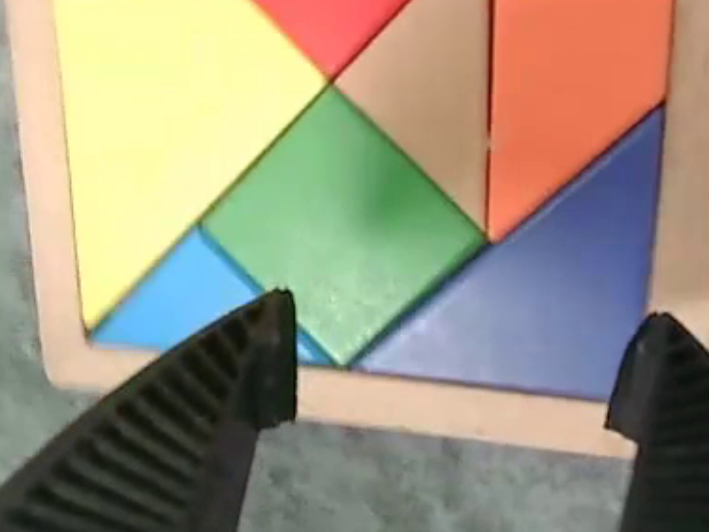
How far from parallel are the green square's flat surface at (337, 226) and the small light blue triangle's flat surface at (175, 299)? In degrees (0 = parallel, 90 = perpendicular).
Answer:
1 deg
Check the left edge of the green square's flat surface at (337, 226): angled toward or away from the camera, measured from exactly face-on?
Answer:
away
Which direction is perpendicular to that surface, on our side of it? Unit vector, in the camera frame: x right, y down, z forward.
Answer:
[-0.30, 0.31, -0.90]
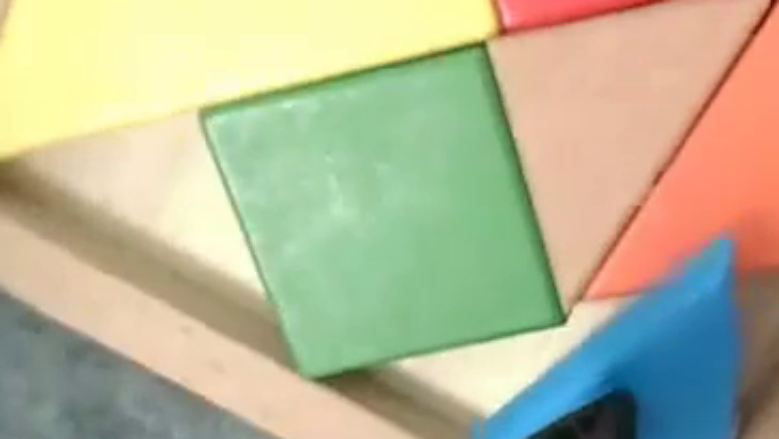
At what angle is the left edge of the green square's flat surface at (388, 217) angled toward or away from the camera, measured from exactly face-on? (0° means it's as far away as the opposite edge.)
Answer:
19 deg away
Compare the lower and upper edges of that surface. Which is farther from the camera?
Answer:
lower
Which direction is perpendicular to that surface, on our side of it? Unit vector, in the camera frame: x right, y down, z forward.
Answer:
[-0.32, 0.25, -0.91]
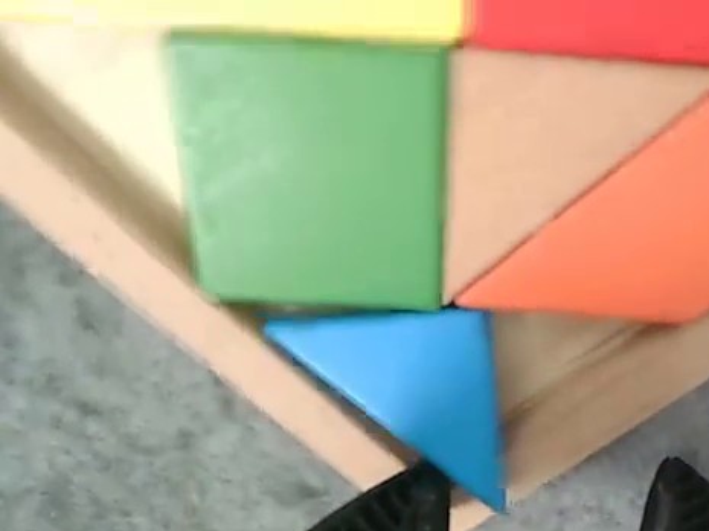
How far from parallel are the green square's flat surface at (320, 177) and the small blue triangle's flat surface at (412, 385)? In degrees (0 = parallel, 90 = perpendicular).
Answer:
9 deg
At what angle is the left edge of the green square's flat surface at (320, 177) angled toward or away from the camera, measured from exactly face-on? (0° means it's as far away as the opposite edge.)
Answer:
14 deg away
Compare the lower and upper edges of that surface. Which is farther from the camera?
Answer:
lower
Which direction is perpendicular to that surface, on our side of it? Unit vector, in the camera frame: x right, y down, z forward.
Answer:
[-0.19, 0.37, -0.91]
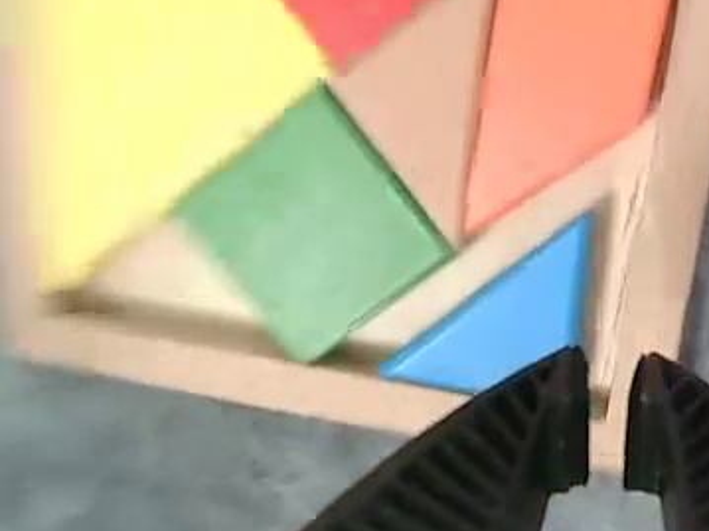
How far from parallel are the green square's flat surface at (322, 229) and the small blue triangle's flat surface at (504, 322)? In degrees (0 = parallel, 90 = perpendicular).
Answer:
5 deg
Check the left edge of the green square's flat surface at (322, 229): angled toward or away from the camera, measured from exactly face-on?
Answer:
away
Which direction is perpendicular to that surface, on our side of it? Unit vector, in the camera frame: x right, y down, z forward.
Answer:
[-0.43, 0.25, -0.87]
